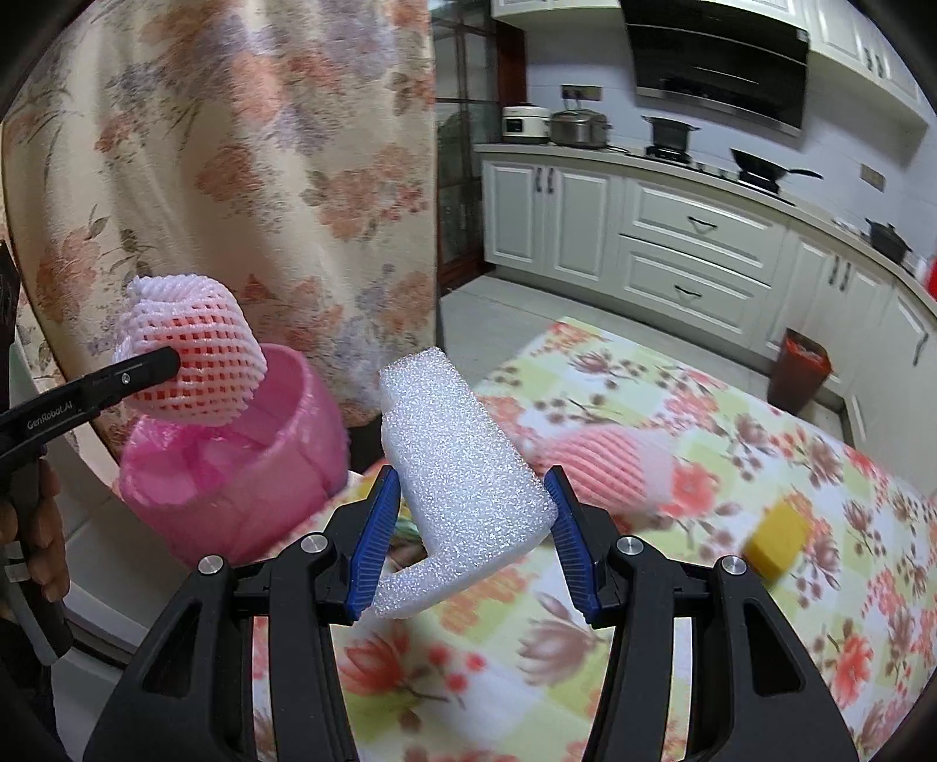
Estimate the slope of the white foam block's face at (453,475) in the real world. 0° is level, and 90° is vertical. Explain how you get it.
Normal (right, down, forward): [-0.05, -0.63, -0.78]
Up: [-0.06, -0.77, -0.63]
Result: 12 degrees.

